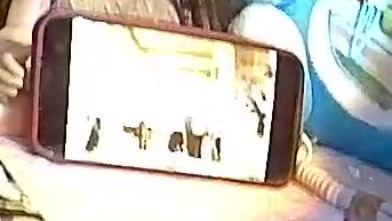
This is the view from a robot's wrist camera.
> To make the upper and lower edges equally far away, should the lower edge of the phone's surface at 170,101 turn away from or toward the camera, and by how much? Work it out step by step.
Normal (right, down, forward): x=0.42, y=0.10, z=-0.90
Result: turn it toward the camera by 5°
